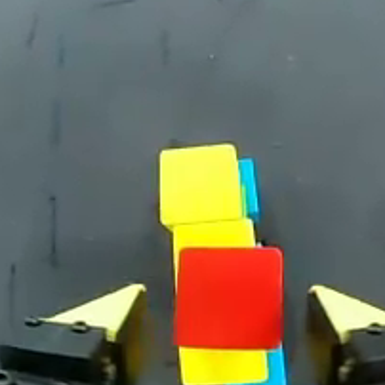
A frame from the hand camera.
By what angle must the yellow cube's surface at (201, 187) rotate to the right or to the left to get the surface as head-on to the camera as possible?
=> Turn it 8 degrees right.
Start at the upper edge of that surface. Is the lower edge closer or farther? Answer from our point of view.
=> Closer.
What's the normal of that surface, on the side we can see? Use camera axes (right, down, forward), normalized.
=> x=-0.16, y=-0.27, z=-0.95
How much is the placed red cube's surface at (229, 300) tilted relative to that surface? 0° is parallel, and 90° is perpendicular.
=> 1 degree.
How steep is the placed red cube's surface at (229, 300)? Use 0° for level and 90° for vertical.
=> 1 degree.
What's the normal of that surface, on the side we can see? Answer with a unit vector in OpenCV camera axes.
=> x=-0.15, y=-0.29, z=-0.94
